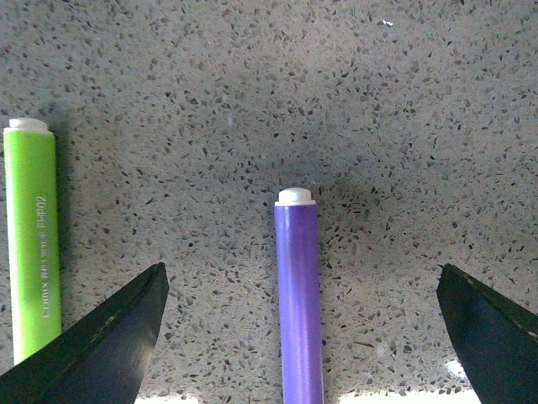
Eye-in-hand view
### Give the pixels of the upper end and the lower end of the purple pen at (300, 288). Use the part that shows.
(297, 187) and (304, 403)

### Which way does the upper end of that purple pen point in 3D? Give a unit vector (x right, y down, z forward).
(-0.04, -1.00, -0.01)

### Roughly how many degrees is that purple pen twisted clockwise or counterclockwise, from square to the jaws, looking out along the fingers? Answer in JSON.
{"direction": "CCW", "degrees": 4}

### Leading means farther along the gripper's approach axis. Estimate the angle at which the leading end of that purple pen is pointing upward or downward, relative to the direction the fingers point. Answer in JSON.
{"direction": "up", "degrees": 61}

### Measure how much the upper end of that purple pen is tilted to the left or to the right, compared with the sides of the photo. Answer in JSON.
{"direction": "left", "degrees": 2}

